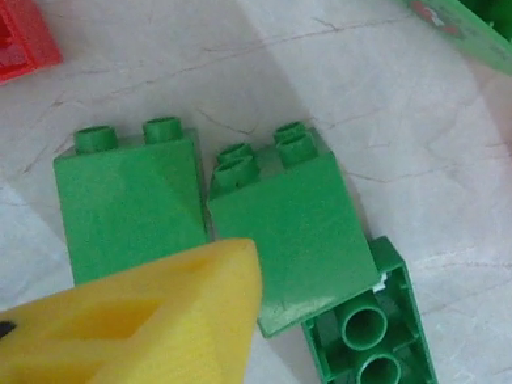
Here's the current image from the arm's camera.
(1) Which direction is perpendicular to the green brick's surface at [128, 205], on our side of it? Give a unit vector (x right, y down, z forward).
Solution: [0.02, 0.29, -0.96]
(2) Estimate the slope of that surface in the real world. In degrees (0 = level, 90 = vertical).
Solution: 1°.
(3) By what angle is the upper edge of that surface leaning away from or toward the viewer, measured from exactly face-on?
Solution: 18° toward the viewer.
